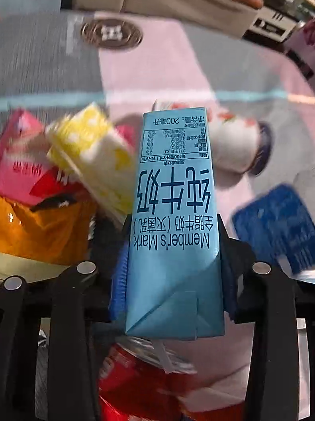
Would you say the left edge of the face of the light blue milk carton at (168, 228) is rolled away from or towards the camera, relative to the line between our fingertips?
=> Away from the camera.
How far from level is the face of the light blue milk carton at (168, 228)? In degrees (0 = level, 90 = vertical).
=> 28 degrees.
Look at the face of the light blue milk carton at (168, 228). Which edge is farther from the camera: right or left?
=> The left edge.
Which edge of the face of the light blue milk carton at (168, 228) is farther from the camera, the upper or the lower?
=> The upper edge.
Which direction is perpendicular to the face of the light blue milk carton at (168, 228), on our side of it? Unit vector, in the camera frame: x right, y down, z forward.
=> [-0.18, -0.43, -0.88]
